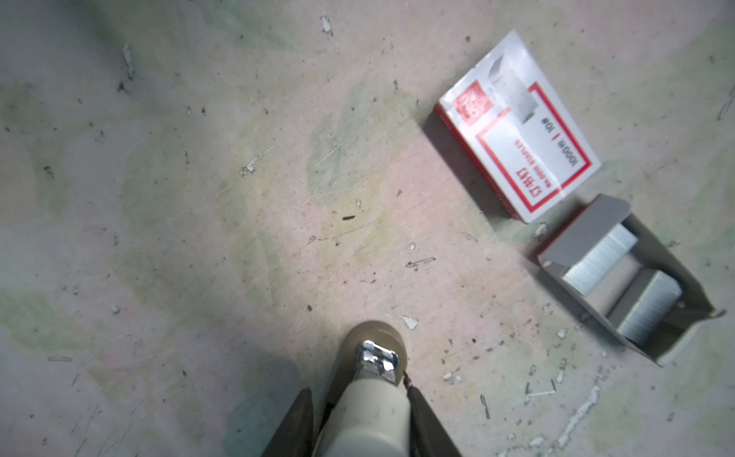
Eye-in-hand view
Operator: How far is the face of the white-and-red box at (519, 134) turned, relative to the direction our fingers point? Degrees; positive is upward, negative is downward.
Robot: 16
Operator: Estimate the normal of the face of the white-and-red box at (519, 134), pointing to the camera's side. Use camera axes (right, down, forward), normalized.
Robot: (-0.04, 0.11, -0.99)
